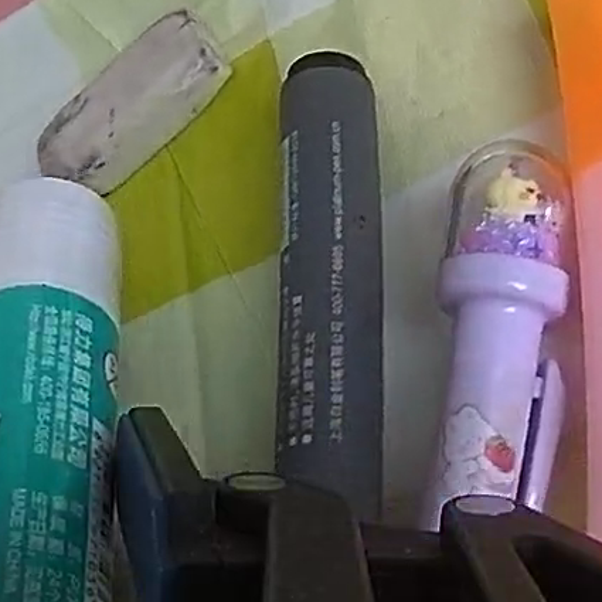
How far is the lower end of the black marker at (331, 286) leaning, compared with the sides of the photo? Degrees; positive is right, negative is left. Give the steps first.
Ends: lower (330, 521); upper (321, 51)
Result: 1
